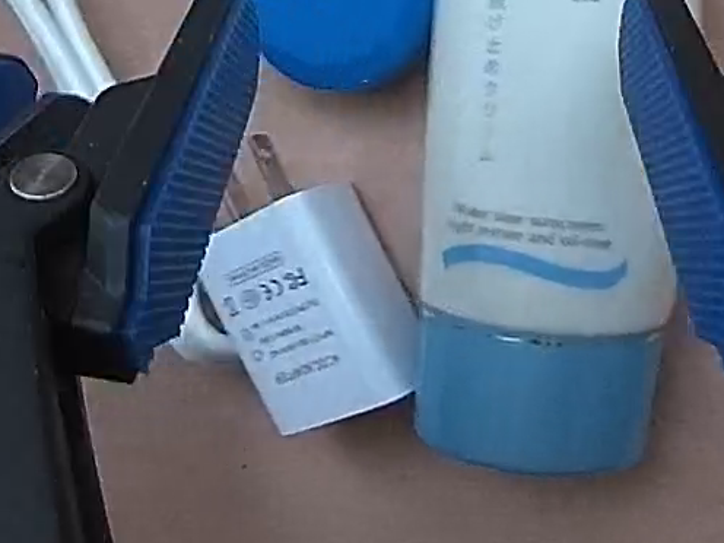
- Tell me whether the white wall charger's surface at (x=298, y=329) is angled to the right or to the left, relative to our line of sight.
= to the left
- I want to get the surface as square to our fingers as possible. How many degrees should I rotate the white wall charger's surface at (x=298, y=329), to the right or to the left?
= turn it to the right by 29 degrees
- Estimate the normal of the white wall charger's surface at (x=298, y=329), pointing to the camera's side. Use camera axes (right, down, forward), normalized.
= [-0.50, 0.22, -0.84]
